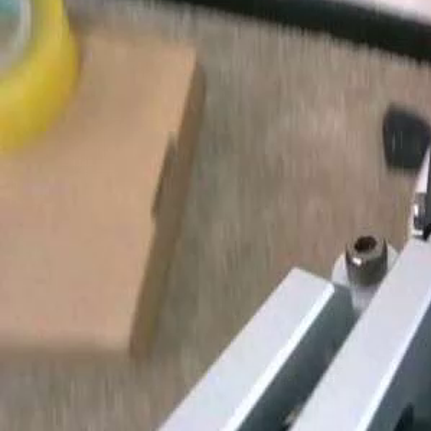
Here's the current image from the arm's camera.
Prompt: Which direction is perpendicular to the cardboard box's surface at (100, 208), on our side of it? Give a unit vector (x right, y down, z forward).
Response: (-0.02, -0.39, -0.92)

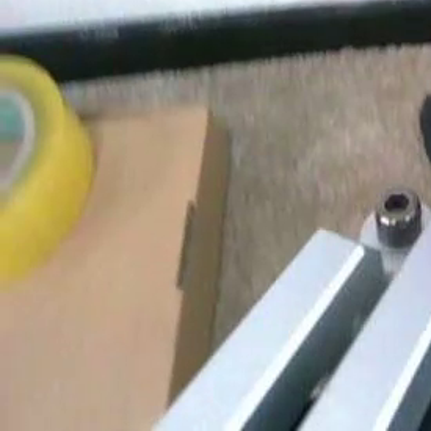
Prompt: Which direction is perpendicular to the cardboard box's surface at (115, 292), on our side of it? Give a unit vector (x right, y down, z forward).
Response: (-0.26, -0.46, -0.85)

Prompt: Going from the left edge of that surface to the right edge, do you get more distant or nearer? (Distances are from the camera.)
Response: Nearer

